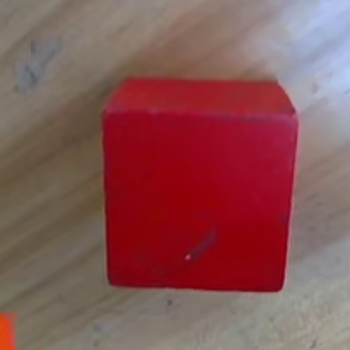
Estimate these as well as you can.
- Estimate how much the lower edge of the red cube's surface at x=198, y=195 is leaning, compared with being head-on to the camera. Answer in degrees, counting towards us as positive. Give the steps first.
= Normal (right, down, forward): (-0.05, 0.28, -0.96)
Result: -18
